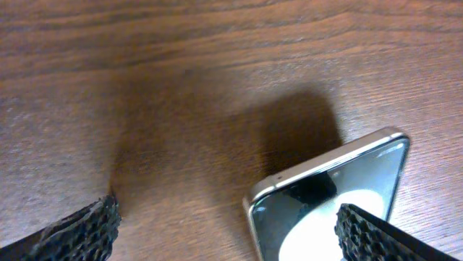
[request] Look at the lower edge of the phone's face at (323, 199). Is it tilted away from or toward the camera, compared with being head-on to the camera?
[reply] Away from the camera.
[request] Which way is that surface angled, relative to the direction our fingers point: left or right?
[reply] Right.
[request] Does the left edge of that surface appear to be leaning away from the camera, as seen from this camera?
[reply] No.
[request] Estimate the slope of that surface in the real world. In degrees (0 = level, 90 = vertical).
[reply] 10°.
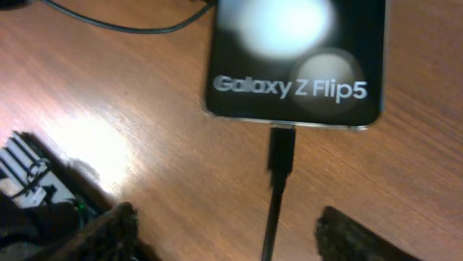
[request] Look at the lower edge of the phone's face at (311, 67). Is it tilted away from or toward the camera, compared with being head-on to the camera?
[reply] Toward the camera.
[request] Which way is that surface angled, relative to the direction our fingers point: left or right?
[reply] Left.
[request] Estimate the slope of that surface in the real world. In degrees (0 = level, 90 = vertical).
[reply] 3°.
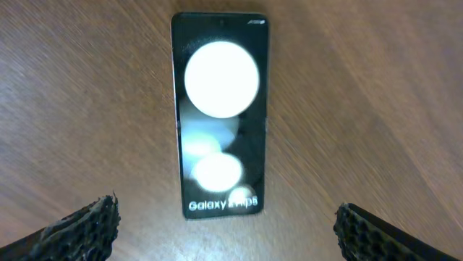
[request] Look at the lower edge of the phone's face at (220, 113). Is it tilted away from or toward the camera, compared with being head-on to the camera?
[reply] Away from the camera.
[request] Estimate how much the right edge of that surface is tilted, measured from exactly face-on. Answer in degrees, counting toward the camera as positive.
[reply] -6
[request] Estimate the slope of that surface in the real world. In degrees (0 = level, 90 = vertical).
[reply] 1°.
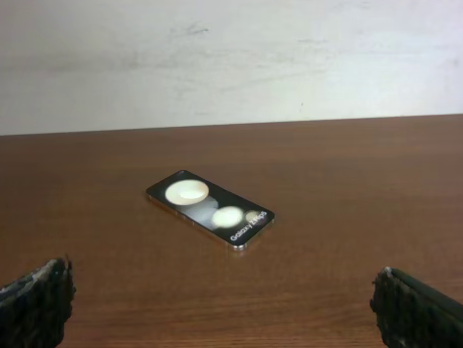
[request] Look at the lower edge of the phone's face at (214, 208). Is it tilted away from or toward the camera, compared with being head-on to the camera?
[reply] Toward the camera.
